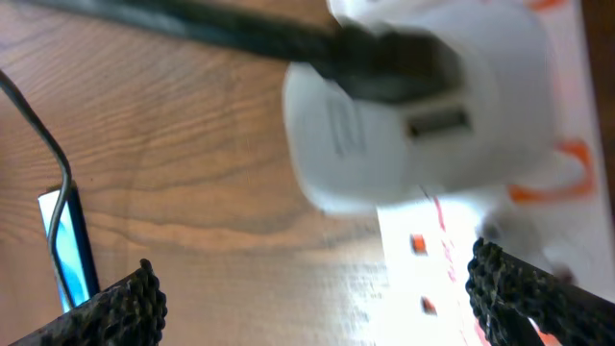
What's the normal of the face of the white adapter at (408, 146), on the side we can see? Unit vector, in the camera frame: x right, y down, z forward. [-0.49, 0.19, -0.85]
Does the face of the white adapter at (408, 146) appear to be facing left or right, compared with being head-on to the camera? left
